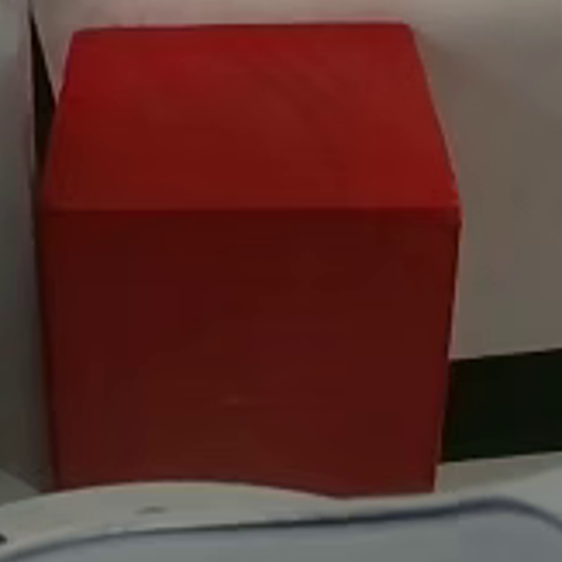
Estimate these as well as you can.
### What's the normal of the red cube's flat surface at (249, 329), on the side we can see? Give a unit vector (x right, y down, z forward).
x=0.06, y=0.49, z=-0.87

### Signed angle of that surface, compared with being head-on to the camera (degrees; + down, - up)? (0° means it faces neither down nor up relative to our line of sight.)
31

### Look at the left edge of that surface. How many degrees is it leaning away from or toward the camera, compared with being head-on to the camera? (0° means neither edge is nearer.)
3 degrees toward

